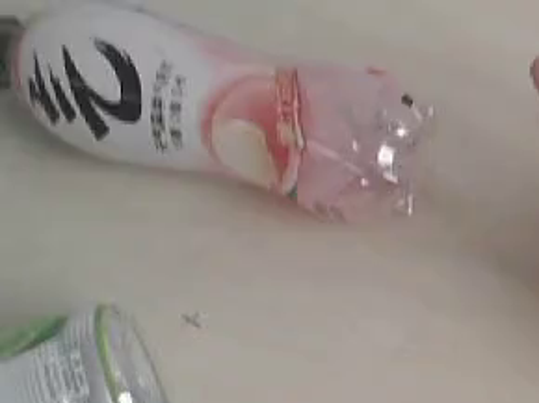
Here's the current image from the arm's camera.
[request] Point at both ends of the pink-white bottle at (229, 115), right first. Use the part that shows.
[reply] (421, 165) and (4, 58)
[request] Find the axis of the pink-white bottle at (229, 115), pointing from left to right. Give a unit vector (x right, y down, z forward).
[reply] x=0.91, y=0.21, z=-0.37
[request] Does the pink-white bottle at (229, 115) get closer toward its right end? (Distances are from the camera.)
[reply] yes
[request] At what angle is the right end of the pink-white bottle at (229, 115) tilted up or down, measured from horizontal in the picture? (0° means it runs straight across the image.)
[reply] down by 14°
